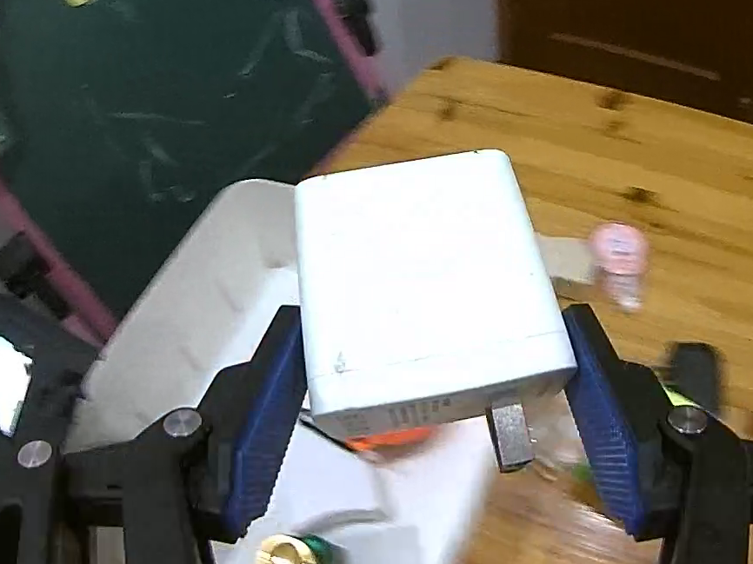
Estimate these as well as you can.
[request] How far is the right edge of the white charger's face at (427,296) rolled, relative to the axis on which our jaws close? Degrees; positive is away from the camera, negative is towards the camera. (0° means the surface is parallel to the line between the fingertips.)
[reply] -3
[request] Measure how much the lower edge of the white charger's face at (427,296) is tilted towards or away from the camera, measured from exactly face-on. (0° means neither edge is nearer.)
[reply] Towards by 31 deg
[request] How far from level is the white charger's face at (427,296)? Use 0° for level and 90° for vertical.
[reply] 6 deg
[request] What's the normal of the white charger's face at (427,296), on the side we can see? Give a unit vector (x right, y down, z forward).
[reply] (-0.14, -0.54, -0.83)
